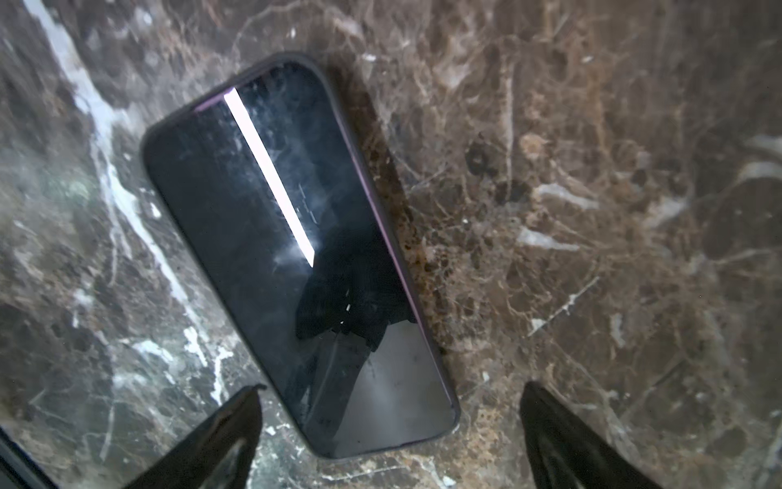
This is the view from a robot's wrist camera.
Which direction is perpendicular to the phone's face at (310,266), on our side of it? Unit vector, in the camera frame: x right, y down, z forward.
x=-0.06, y=0.31, z=-0.95
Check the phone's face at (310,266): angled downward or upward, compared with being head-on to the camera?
Downward
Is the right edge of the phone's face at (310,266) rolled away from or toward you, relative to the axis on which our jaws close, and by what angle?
4 degrees toward me
